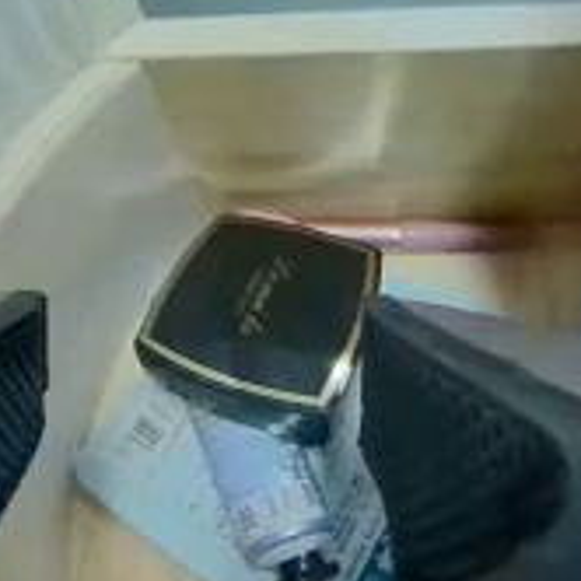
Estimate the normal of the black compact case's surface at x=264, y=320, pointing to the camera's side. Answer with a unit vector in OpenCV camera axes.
[-0.12, -0.37, -0.92]
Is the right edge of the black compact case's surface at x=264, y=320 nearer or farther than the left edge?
Nearer
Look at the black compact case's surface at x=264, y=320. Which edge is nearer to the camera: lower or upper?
Lower
